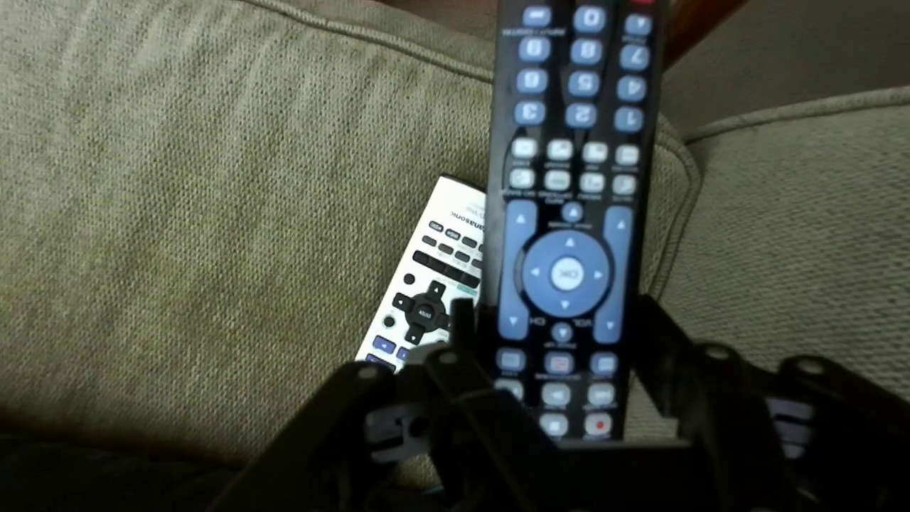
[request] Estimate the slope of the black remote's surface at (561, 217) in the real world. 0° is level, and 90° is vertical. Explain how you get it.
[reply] Normal (right, down, forward): x=-0.03, y=0.13, z=-0.99
Up: x=-0.02, y=0.00, z=-1.00
Result: 8 deg
